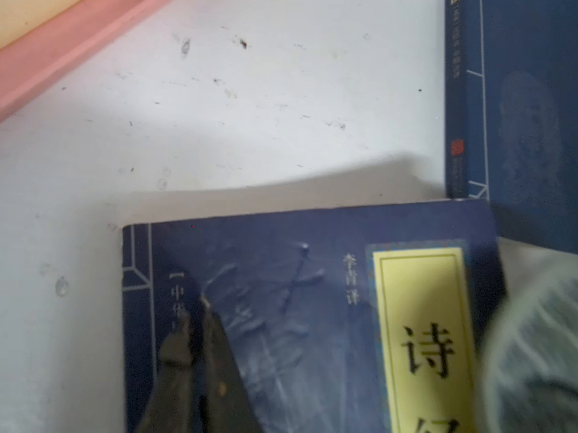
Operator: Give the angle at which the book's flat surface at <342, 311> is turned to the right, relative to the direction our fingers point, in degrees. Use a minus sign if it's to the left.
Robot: 5
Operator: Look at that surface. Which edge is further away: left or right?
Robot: The right edge
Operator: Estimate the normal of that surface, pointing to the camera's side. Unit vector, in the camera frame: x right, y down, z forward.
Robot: (0.34, -0.01, -0.94)
